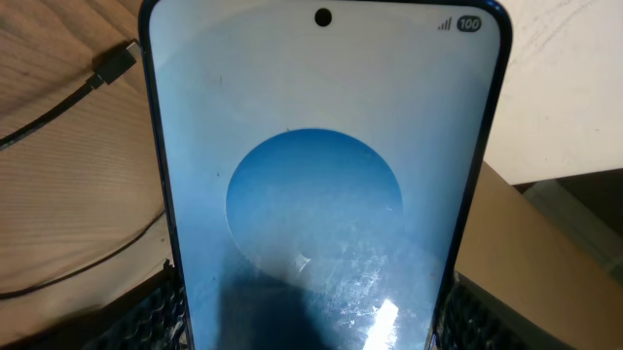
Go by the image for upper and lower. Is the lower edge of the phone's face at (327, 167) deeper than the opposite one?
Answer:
yes
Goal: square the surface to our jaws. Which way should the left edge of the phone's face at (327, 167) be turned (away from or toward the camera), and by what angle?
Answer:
turn it toward the camera by 2 degrees
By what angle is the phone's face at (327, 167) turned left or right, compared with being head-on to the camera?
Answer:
0 degrees
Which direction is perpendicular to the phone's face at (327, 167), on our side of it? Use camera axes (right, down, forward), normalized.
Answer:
(-0.04, 0.35, -0.94)
